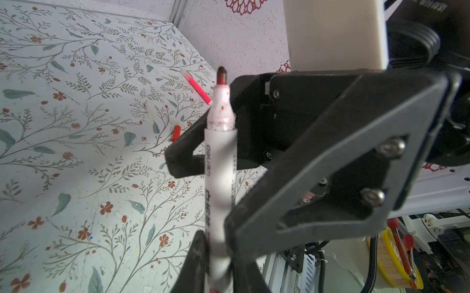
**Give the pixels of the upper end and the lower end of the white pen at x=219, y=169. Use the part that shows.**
x=222, y=66 and x=215, y=292

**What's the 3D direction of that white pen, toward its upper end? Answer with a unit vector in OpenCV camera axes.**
(0.04, -0.99, -0.15)

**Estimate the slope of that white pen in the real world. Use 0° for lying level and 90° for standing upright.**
40 deg

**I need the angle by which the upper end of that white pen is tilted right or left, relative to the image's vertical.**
2 deg right

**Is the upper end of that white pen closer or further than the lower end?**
Closer

